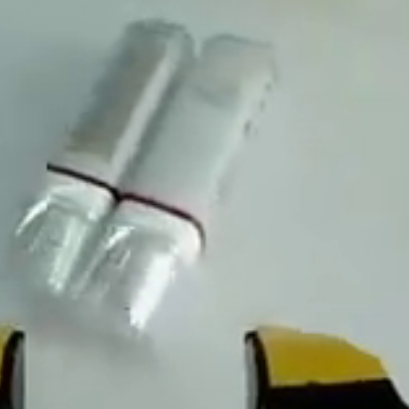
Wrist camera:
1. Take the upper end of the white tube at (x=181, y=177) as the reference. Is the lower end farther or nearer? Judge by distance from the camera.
nearer
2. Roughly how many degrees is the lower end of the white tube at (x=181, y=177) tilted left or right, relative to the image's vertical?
left by 28 deg
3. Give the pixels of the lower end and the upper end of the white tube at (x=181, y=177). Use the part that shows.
(x=105, y=313) and (x=253, y=38)
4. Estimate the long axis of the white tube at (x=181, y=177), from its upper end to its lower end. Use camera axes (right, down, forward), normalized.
[-0.41, 0.81, -0.42]
